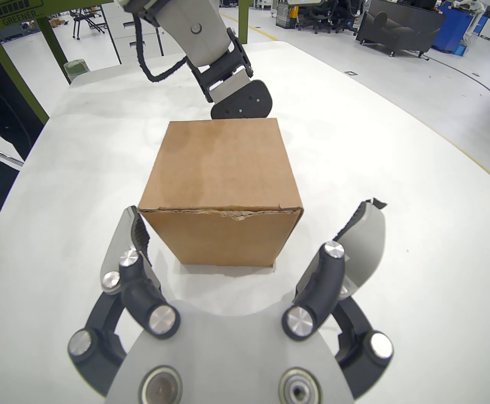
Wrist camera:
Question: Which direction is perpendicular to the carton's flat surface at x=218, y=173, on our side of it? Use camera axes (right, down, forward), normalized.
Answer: [0.00, -0.56, -0.83]

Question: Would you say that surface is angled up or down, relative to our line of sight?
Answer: up

